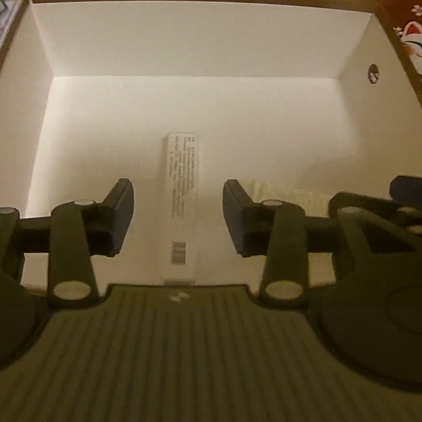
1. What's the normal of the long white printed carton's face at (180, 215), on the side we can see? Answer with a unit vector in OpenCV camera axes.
x=0.08, y=-0.36, z=-0.93
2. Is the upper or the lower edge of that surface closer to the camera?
lower
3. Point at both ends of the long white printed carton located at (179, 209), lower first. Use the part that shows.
(174, 284) and (184, 133)
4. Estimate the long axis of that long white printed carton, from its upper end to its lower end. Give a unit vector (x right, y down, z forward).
x=-0.01, y=0.93, z=-0.37
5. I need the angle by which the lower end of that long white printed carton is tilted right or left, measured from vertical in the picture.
4° left
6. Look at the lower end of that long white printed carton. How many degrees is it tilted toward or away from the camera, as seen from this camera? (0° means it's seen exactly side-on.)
23° toward
